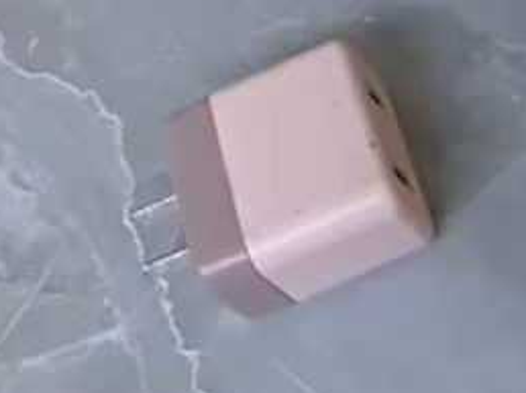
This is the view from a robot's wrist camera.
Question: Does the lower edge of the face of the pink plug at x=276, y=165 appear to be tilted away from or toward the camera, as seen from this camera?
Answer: toward

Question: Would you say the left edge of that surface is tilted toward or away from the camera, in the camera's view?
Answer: away

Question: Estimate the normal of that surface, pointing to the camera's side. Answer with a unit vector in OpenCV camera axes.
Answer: [-0.40, -0.35, -0.84]

